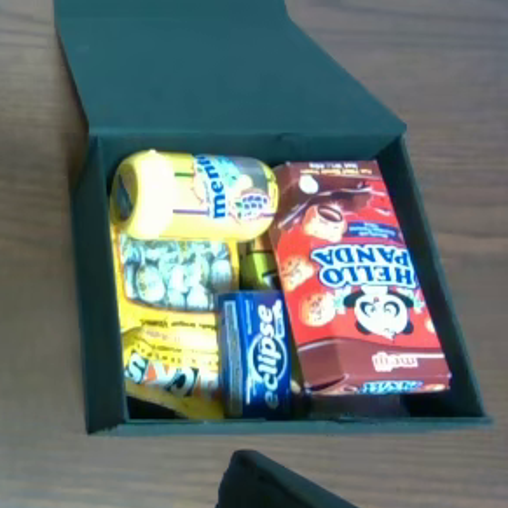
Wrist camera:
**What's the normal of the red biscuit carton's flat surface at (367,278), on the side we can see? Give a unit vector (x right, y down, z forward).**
(0.42, -0.42, -0.80)

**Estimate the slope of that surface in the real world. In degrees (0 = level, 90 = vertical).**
4 degrees

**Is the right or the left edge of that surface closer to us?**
left

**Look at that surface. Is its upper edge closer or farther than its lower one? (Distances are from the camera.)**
farther

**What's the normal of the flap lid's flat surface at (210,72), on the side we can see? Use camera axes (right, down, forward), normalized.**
(0.32, -0.74, -0.60)

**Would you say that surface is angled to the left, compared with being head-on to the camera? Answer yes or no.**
no

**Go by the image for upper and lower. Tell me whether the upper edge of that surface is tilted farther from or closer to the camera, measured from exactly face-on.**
farther

